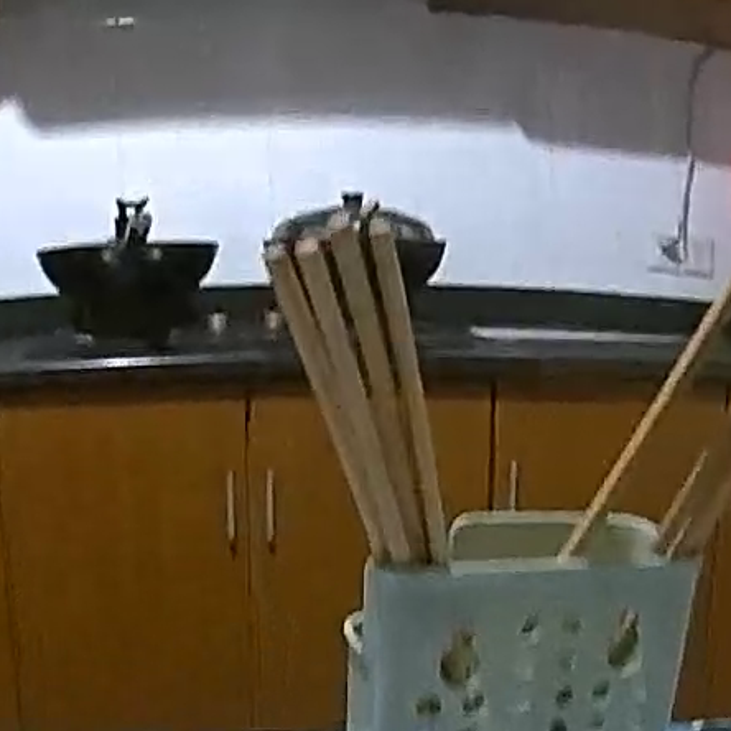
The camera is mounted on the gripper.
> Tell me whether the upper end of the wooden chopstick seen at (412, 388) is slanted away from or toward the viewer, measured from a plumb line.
Toward.
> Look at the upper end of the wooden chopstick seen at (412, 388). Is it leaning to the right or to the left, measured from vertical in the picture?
Left.
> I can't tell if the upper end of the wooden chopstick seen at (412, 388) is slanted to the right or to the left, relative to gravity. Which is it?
Left.
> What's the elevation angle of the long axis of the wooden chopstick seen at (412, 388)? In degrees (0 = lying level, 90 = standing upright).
67°.
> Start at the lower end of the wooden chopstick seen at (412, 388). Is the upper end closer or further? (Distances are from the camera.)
Closer.
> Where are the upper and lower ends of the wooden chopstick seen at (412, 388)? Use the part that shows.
(376, 214) and (442, 563)
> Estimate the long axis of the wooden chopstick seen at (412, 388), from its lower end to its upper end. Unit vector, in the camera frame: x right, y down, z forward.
x=-0.18, y=-0.89, z=-0.42
